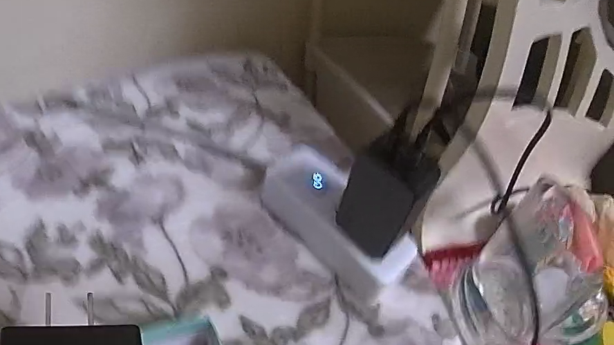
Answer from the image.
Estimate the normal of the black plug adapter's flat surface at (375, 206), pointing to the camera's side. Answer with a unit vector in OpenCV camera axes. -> [-0.62, 0.46, -0.63]
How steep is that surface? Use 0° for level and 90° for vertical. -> 86 degrees.
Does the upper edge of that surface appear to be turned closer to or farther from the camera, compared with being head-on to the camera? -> Closer to the camera.
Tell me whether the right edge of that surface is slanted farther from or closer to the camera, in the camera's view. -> Closer to the camera.
